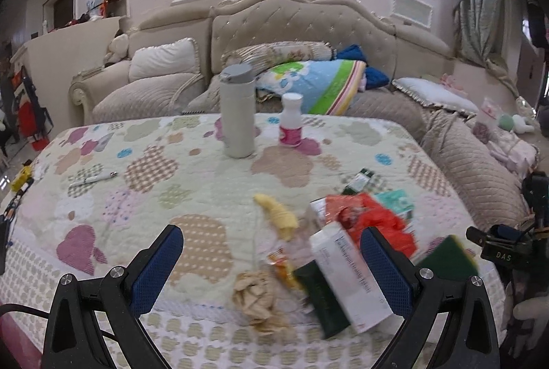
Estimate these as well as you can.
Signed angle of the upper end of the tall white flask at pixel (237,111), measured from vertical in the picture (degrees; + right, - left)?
-3
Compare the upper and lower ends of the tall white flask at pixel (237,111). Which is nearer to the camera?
The upper end.
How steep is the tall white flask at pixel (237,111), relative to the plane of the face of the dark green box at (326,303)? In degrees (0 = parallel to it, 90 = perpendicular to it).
70 degrees.
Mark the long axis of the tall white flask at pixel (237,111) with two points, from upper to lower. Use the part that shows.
(235,63) and (240,158)
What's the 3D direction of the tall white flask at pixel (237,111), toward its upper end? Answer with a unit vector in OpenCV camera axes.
(0.04, -0.70, -0.71)
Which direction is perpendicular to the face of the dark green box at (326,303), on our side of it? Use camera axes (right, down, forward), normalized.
(-0.15, -0.46, -0.87)
